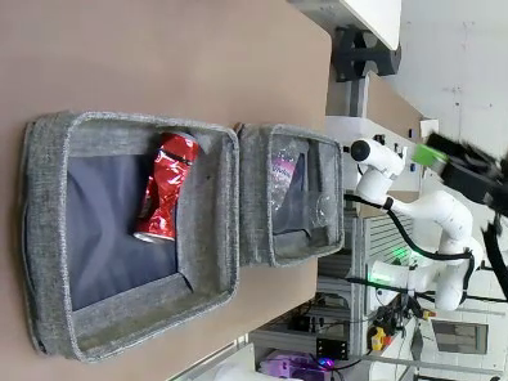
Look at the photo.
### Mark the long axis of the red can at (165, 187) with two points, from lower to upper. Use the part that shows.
(151, 242) and (181, 132)

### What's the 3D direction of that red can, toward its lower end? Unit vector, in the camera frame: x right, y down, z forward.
[-0.23, 0.95, -0.22]

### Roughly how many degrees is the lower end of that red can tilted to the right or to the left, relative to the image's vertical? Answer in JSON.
{"direction": "left", "degrees": 15}

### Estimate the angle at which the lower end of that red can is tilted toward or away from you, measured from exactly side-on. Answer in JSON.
{"direction": "toward", "degrees": 11}

